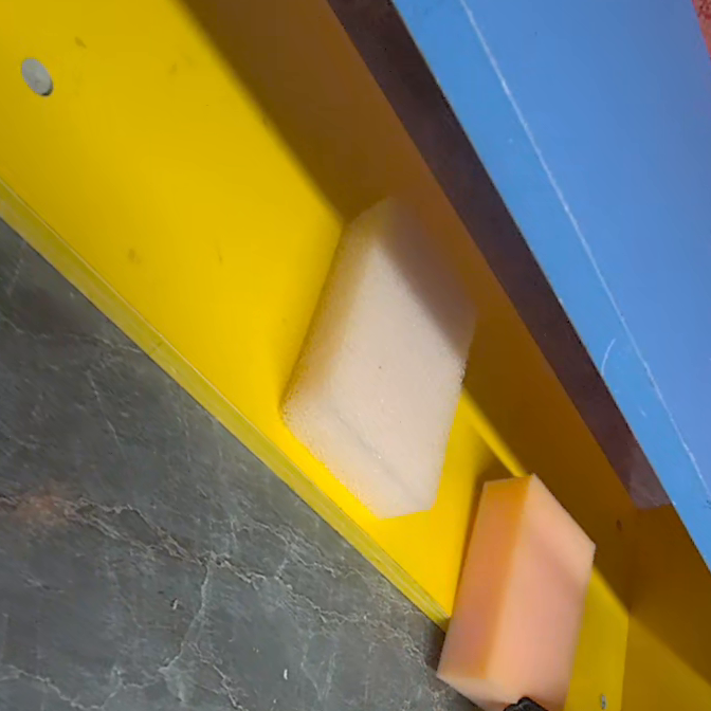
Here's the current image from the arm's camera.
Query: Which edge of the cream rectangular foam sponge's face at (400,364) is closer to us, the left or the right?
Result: Left.
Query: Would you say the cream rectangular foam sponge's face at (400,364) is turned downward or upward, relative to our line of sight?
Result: Up.
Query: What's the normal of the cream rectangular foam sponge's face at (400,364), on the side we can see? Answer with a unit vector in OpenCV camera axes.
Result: (0.74, -0.29, -0.61)
